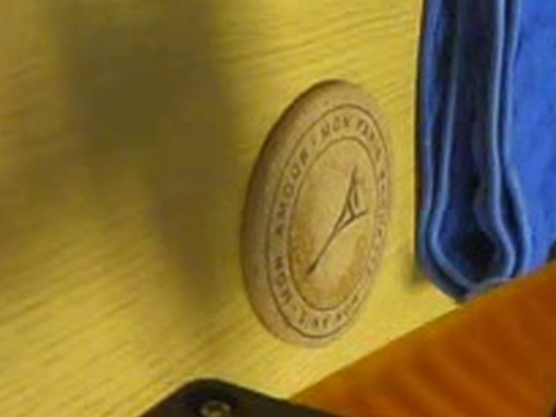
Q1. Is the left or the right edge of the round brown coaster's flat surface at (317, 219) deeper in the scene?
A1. Right

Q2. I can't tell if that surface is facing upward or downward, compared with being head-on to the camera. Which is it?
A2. Down

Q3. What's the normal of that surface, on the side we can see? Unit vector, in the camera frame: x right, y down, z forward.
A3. (0.80, 0.26, -0.54)

